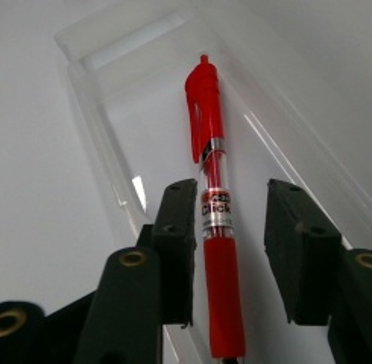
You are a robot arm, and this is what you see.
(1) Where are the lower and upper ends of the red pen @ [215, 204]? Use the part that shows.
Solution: [231, 362] and [200, 55]
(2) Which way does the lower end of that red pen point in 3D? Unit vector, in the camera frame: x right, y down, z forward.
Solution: [0.05, 0.89, -0.46]
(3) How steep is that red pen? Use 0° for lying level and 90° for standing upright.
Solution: 1°
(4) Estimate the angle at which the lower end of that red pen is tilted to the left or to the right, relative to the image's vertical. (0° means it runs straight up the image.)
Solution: 6° right
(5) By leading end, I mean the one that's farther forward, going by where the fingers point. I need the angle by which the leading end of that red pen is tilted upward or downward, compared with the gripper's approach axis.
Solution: 45° up
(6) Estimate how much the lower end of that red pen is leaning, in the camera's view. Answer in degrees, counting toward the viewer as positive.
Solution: 28
